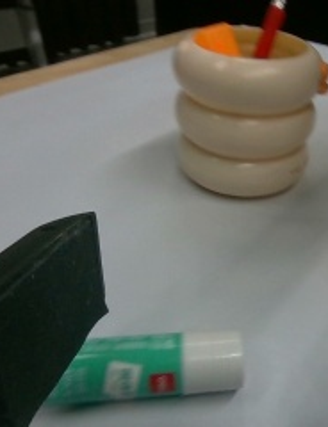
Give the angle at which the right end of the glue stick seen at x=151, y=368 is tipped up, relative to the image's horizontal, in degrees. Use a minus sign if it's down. 7
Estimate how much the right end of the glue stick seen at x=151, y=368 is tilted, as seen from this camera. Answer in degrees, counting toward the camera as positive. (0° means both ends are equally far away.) 6
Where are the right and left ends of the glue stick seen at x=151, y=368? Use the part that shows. x=242, y=357 and x=48, y=380
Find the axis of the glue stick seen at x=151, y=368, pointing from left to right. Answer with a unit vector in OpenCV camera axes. [1.00, -0.06, -0.05]
